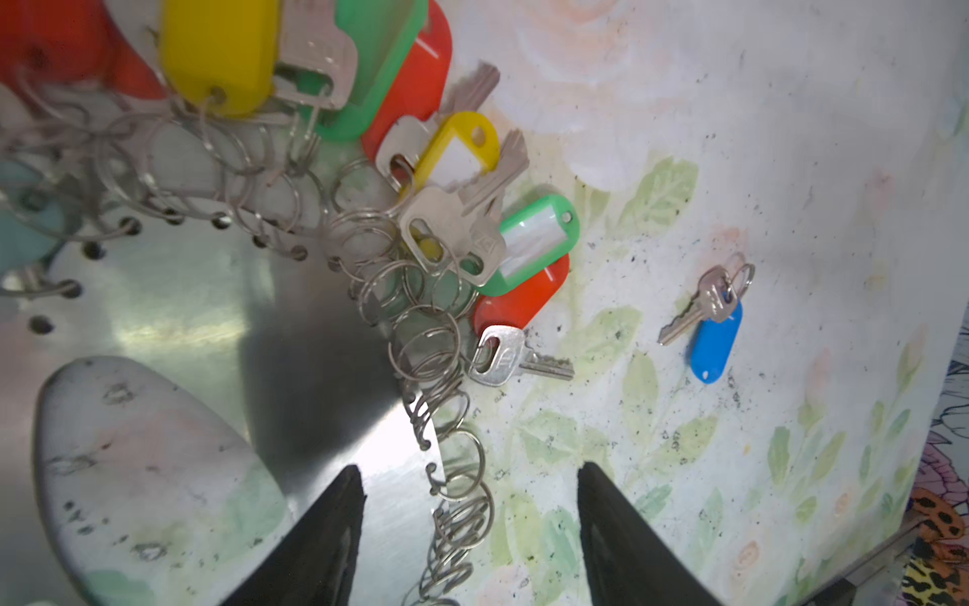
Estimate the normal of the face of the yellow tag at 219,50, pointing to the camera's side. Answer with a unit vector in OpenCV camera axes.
[0.43, 0.18, -0.89]

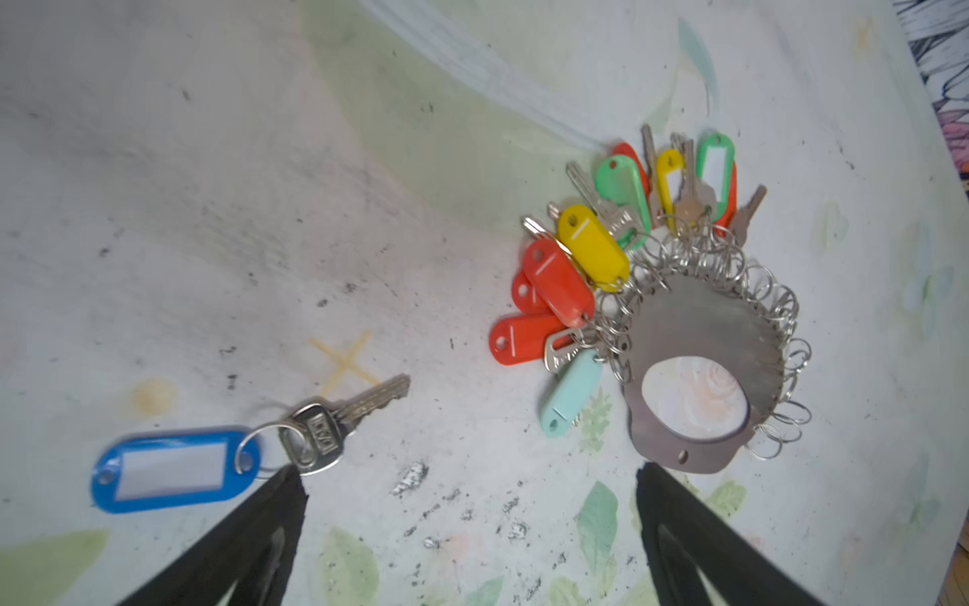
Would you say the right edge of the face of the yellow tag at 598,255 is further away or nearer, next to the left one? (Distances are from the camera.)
further away

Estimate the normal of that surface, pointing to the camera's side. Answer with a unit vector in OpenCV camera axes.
[0.26, 0.12, -0.96]

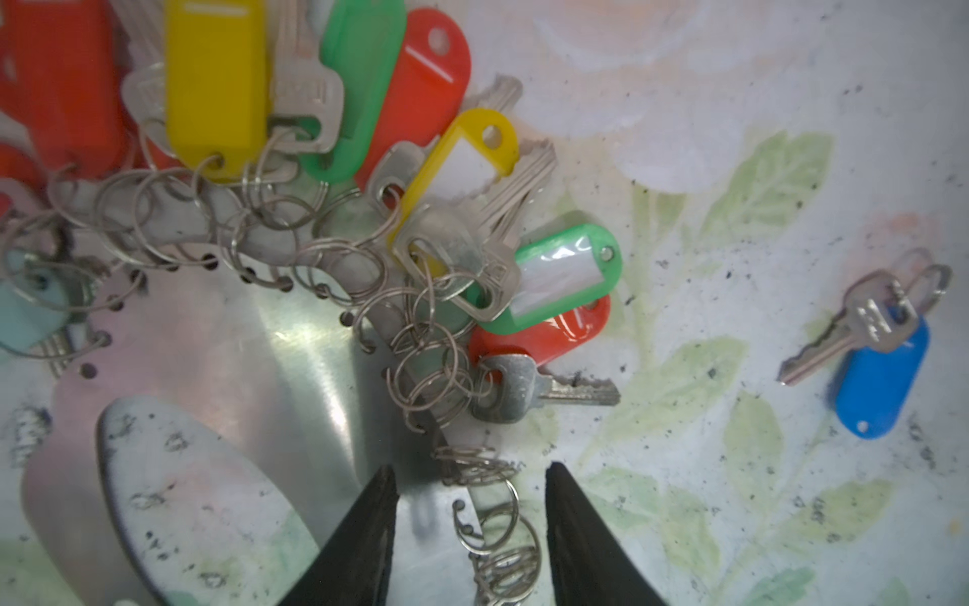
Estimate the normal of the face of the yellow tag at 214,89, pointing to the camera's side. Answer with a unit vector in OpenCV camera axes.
[0.15, 0.11, -0.98]

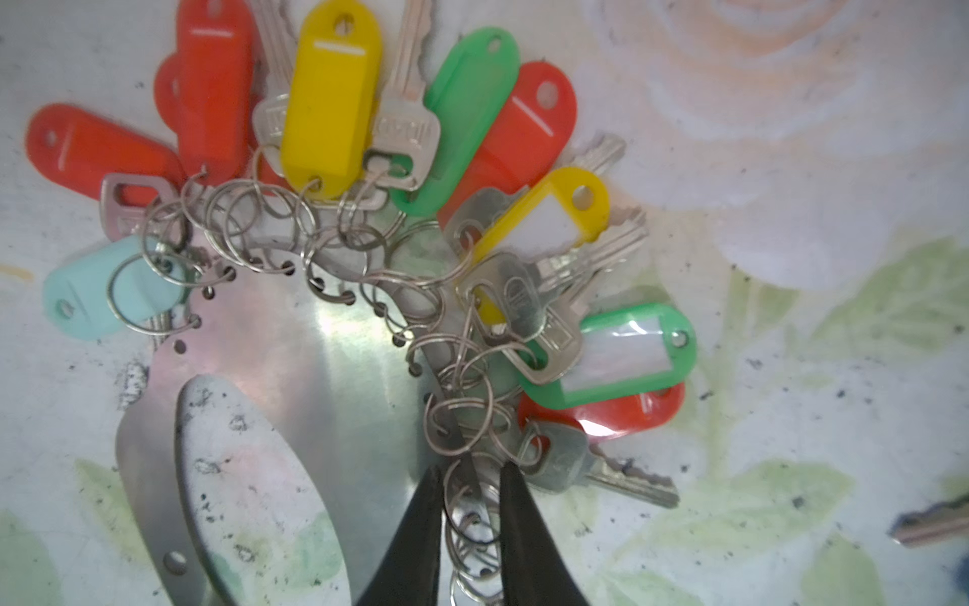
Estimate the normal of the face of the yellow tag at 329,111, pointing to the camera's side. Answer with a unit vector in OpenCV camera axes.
[-0.02, 0.06, -1.00]

